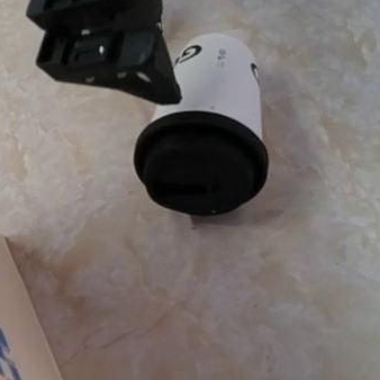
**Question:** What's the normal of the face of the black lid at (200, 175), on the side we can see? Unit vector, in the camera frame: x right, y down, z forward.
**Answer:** x=-0.10, y=0.70, z=-0.71

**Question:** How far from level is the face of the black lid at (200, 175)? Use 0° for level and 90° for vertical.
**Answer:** 77°

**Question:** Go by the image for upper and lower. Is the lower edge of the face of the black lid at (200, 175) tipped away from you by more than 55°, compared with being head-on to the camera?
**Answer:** no

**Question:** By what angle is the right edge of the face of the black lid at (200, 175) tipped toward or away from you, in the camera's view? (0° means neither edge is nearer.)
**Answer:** toward by 7°

